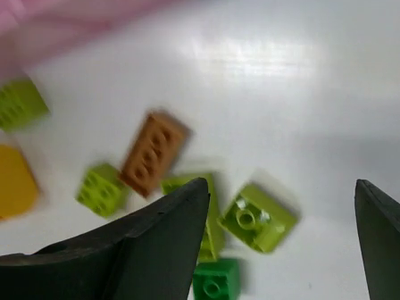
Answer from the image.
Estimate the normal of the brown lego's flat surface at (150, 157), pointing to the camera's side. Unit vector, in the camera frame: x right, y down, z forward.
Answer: [-0.46, 0.19, -0.87]
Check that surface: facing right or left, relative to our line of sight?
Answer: left
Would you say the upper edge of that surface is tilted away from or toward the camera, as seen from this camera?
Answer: toward
